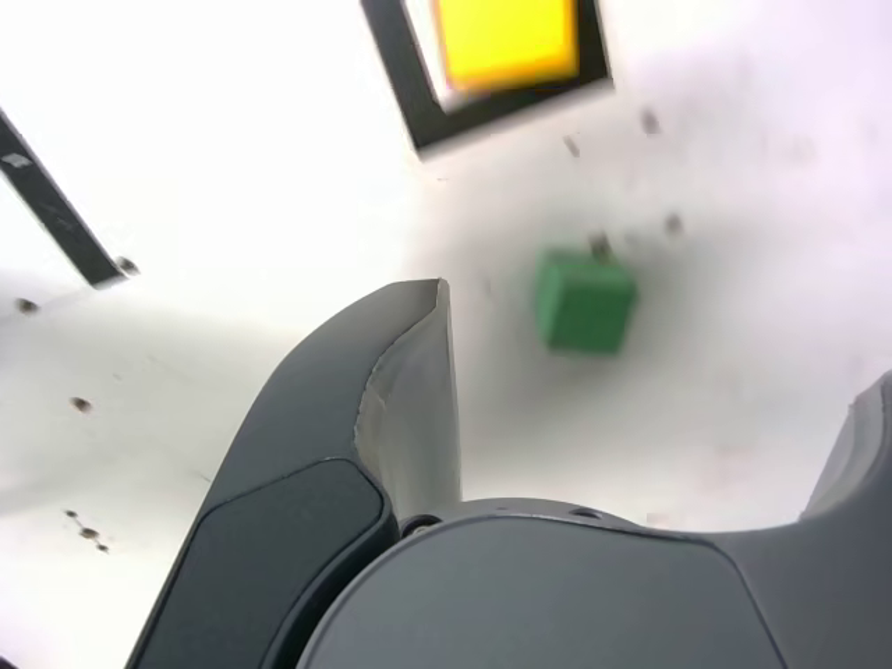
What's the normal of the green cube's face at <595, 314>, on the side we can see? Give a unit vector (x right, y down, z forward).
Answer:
[-0.04, 0.56, -0.82]
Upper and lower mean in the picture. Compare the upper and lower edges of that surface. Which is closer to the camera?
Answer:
The upper edge.
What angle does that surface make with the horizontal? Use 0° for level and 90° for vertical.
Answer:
7 degrees.
